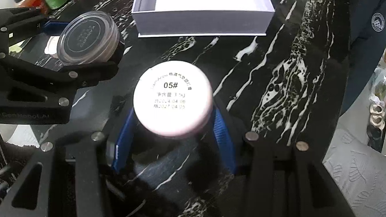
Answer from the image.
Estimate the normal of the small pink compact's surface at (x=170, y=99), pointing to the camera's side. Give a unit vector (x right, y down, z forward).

(-0.02, -0.23, -0.97)

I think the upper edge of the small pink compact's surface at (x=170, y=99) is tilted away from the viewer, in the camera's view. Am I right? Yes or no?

yes

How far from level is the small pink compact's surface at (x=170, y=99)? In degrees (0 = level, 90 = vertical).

2 degrees

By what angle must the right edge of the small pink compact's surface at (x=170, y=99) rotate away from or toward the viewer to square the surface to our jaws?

turn it away from the viewer by 7 degrees

